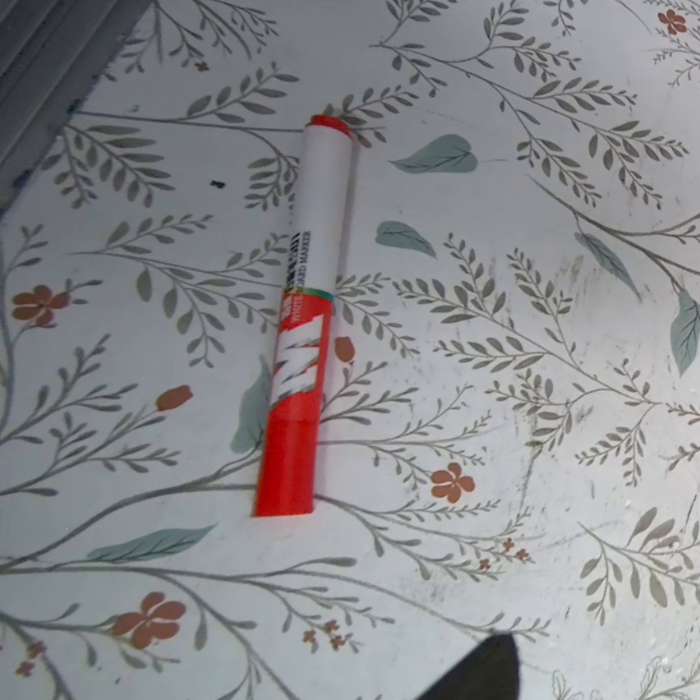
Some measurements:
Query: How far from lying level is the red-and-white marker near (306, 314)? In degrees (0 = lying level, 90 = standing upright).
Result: 1 degree
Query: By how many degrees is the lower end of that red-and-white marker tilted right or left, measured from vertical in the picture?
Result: 7 degrees left
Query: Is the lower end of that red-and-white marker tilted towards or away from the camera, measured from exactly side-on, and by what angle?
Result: 15 degrees towards
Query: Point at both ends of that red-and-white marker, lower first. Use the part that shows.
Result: (281, 515) and (329, 117)
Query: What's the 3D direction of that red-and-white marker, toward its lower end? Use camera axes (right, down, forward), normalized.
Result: x=-0.08, y=0.97, z=-0.21
